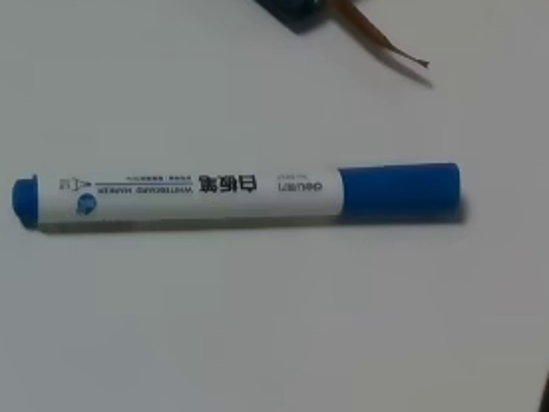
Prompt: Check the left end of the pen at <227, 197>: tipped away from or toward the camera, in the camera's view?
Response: Toward the camera

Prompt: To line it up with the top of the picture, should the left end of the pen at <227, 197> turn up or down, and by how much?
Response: Turn it 2° up

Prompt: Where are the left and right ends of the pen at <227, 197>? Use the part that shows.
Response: <12, 205> and <460, 189>

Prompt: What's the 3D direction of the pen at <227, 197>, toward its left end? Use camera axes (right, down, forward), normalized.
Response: [-0.96, 0.04, -0.29]

